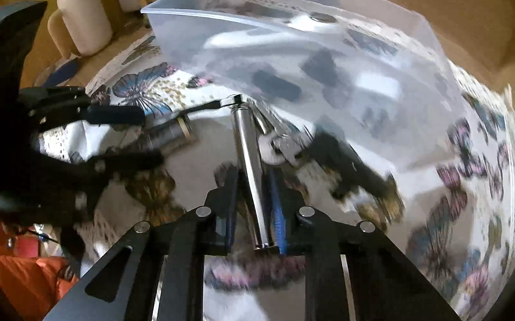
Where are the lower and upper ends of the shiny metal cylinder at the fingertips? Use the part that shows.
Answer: x=263, y=248 and x=243, y=103
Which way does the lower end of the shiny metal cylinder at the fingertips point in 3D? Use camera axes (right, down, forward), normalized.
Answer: (0.14, 0.90, -0.41)
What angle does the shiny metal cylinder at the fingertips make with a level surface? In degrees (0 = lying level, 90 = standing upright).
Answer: 0 degrees.
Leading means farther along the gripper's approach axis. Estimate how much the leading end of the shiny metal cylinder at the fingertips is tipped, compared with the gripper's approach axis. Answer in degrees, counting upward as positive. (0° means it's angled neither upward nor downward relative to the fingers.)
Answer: 41
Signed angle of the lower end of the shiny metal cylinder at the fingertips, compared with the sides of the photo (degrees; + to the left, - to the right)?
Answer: -8
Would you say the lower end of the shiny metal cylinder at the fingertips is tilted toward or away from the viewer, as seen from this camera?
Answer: Toward.
